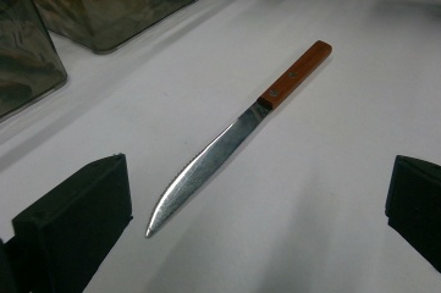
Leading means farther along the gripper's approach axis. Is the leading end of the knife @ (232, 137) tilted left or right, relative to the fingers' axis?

Right.

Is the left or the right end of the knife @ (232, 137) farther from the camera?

The right end.

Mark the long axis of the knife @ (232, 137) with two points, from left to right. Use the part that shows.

(139, 230) and (326, 43)

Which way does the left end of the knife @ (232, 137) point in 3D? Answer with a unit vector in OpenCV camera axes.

[-0.63, 0.63, -0.45]

